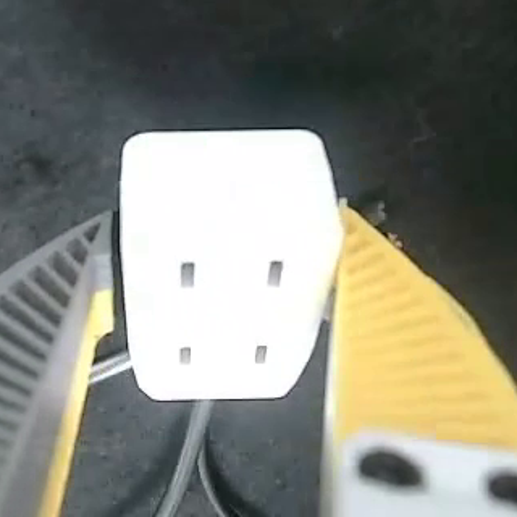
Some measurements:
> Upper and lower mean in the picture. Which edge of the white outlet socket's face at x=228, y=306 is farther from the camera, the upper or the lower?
Lower
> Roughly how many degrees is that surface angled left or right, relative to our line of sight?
5 deg right
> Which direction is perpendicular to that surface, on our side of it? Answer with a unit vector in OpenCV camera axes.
x=0.08, y=0.77, z=-0.63
